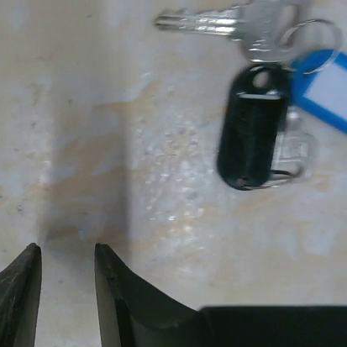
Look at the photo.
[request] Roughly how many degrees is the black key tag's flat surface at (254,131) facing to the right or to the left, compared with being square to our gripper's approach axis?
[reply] to the left by 12°
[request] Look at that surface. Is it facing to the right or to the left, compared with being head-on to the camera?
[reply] to the right
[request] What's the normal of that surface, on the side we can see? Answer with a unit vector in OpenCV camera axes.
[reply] x=0.10, y=0.22, z=-0.97
